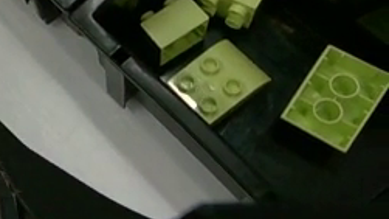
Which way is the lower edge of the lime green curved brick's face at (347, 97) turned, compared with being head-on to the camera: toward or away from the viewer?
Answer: toward
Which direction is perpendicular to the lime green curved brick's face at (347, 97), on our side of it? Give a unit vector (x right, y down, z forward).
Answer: [0.01, -0.24, -0.97]
